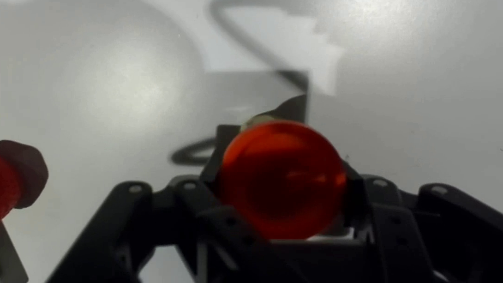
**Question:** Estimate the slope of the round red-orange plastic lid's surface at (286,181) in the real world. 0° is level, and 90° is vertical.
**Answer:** 11 deg

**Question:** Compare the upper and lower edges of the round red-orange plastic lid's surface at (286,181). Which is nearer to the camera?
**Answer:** upper

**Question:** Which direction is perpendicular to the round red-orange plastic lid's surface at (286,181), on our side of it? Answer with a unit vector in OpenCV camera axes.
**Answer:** x=0.06, y=0.08, z=-1.00

